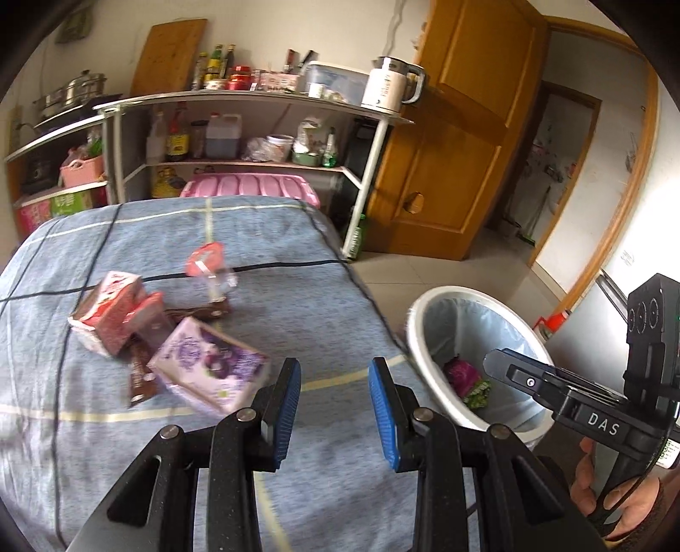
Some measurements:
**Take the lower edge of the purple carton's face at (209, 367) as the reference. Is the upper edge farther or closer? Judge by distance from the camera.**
farther

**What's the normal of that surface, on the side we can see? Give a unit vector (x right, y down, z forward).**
x=0.21, y=-0.74, z=-0.64

